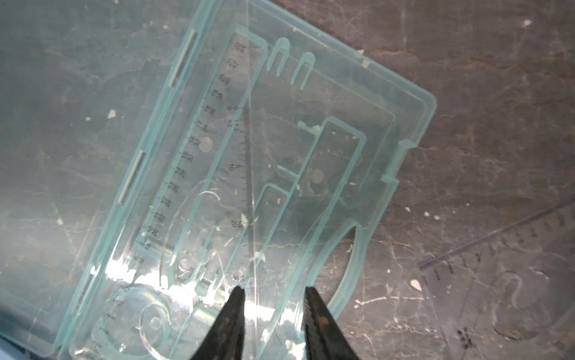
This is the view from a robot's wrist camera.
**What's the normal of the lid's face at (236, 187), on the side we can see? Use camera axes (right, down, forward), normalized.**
(0.05, 0.05, -1.00)

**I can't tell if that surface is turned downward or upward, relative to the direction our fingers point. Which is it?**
upward

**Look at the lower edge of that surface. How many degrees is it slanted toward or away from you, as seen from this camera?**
away from me by 5 degrees

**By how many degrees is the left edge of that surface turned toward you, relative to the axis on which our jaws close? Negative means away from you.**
0

